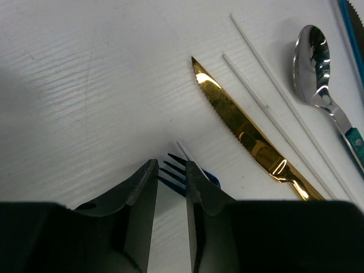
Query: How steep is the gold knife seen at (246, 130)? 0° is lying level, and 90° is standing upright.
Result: 1°
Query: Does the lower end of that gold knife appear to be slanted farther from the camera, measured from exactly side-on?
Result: yes
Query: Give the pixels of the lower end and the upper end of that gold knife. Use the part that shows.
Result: (313, 206) and (186, 63)
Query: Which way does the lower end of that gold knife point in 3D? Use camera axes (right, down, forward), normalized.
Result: x=0.69, y=0.68, z=0.24
